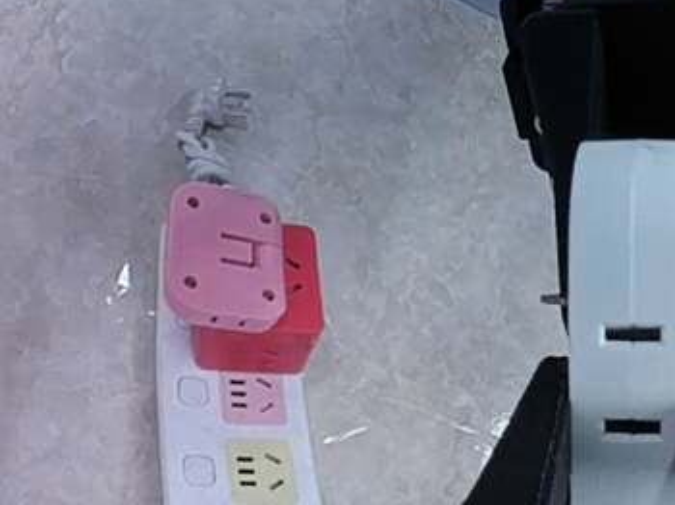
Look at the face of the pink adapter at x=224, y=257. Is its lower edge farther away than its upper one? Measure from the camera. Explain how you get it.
Normal (right, down, forward): x=0.38, y=-0.46, z=-0.80
Result: No
